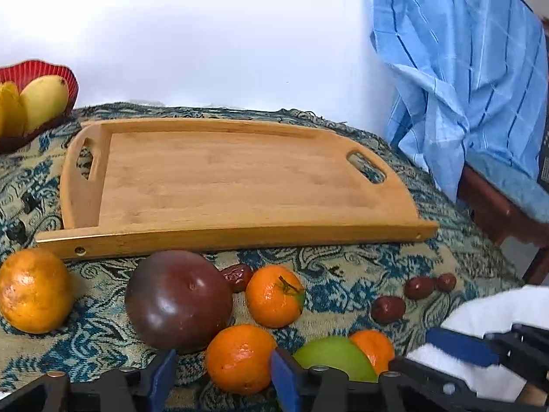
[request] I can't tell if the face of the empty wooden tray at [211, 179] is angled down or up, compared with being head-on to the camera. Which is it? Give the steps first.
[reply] Normal (right, down, forward): (0.22, -0.83, -0.51)
Result: up
